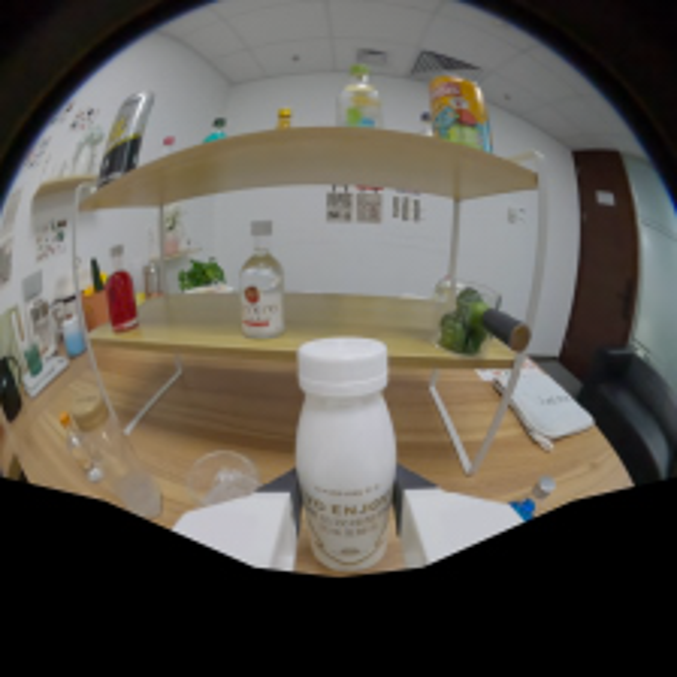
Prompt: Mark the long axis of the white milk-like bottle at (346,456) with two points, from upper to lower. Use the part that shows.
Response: (341,338) and (351,570)

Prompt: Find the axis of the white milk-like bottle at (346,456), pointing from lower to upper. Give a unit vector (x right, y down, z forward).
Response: [-0.05, -0.99, -0.10]

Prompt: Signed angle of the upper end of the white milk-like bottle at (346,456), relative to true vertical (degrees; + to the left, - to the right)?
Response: 7

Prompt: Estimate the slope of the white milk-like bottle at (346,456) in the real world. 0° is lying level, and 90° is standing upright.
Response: 73 degrees.

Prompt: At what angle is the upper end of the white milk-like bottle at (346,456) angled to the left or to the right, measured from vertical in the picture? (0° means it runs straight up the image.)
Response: To the left by 3 degrees.

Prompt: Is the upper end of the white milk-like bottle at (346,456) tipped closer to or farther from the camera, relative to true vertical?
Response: Farther from the camera.

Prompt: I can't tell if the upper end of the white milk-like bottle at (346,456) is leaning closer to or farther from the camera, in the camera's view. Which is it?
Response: Closer to the camera.

